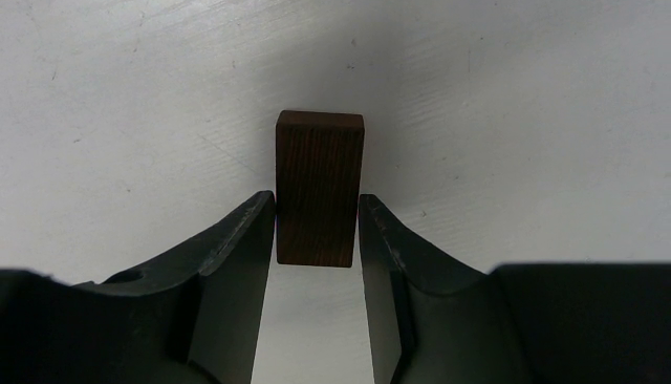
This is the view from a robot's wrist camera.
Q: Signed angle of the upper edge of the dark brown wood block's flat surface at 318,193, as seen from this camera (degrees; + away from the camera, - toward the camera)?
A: -30
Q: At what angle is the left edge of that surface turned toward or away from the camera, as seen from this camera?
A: 4° away
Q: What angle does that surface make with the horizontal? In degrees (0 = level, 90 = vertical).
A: 2°
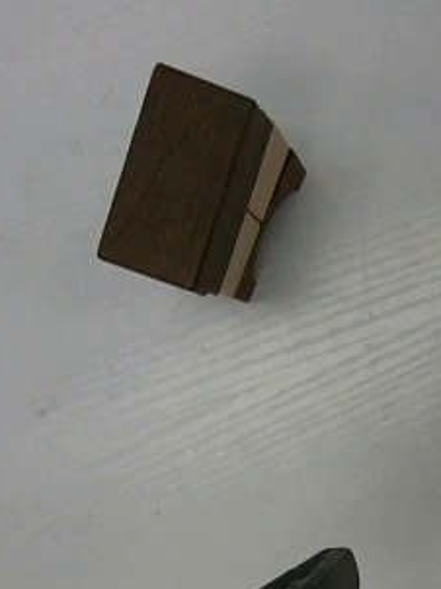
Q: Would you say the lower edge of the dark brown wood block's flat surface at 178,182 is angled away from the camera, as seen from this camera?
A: no
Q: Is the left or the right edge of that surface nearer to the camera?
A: right
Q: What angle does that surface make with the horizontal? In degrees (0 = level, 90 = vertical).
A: 1°
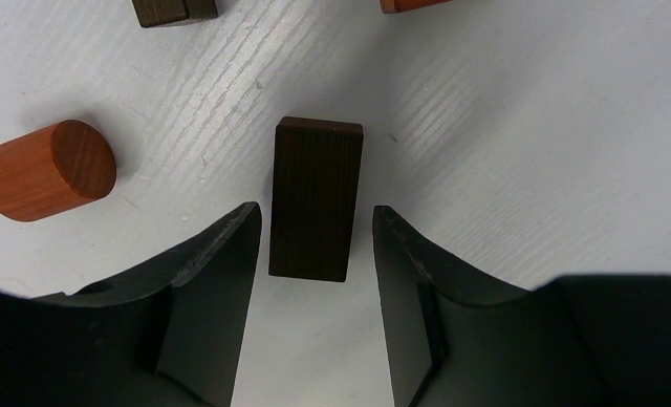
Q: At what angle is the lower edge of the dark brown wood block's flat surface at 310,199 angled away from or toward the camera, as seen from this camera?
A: 22° away
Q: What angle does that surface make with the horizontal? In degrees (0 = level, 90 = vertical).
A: 3°
